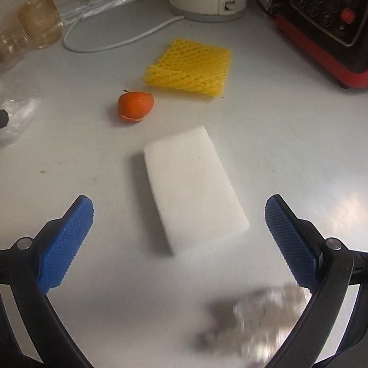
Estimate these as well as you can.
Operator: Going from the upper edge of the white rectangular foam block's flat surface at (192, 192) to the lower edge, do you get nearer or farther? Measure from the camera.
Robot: nearer
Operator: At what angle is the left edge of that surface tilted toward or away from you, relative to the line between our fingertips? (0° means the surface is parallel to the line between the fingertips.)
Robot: 4 degrees away
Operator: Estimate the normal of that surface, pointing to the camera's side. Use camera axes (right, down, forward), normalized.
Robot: [-0.04, -0.32, -0.95]
